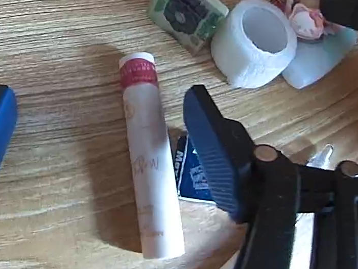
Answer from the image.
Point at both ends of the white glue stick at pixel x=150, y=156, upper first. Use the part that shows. x=133, y=53 and x=165, y=258
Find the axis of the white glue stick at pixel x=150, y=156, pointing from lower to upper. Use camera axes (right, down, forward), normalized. [-0.20, -0.96, 0.18]
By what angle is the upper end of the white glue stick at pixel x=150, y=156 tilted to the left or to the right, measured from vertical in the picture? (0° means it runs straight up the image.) to the left by 9°
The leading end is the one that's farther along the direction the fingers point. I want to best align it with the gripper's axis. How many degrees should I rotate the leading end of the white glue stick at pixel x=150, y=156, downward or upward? turn it downward by 39°
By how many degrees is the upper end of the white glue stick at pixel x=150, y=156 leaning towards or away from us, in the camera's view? away from us by 8°
